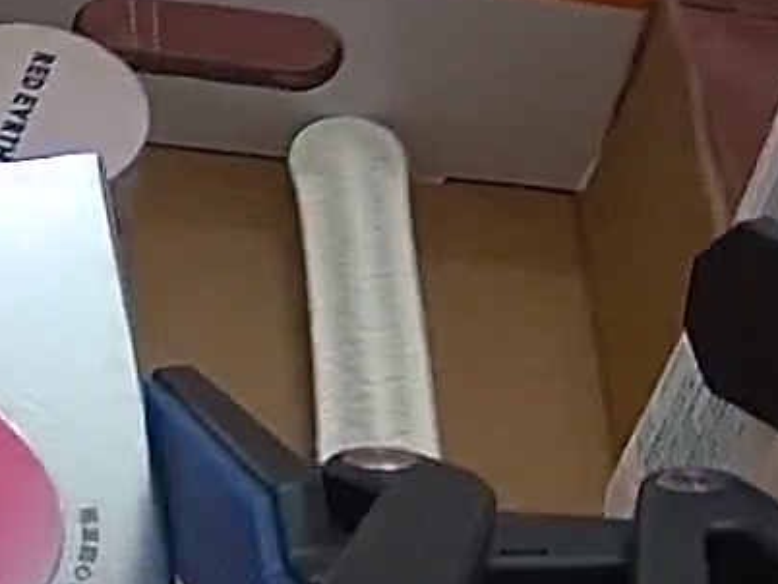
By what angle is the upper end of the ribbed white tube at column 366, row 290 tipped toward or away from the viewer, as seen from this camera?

away by 35 degrees

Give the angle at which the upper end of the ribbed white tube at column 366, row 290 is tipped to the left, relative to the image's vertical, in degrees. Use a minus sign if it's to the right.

7

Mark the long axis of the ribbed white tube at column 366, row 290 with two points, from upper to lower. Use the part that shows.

column 341, row 115 and column 386, row 465

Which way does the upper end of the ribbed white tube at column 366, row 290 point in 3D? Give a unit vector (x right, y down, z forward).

[-0.13, -0.81, 0.57]

